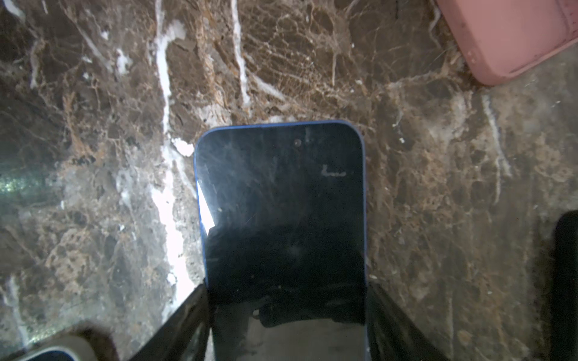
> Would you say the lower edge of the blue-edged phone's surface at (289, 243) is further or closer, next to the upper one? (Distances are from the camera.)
Further
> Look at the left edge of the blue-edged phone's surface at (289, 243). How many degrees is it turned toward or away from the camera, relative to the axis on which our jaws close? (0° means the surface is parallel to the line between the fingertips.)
Toward by 1 degree
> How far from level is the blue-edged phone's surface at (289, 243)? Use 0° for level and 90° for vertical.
8 degrees
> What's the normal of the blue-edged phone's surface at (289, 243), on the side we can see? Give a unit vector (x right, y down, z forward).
(0.03, 0.10, -0.99)
